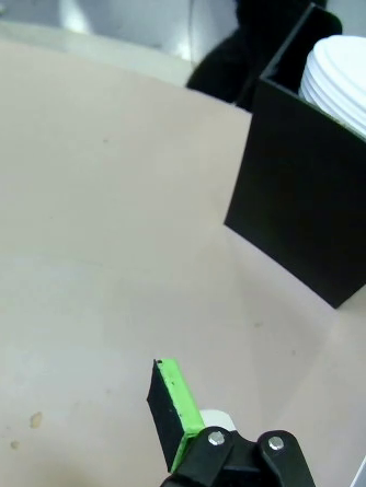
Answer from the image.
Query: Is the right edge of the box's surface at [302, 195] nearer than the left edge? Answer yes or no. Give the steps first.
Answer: Normal (right, down, forward): [-0.56, 0.71, -0.43]
Result: yes
